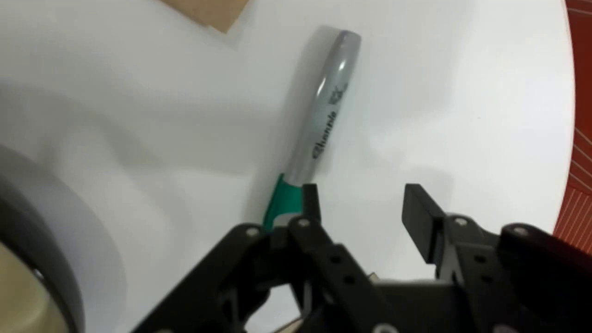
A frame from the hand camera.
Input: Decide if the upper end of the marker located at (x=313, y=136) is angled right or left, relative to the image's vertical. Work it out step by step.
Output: Ends: upper (x=353, y=32); lower (x=275, y=233)
Result: Right
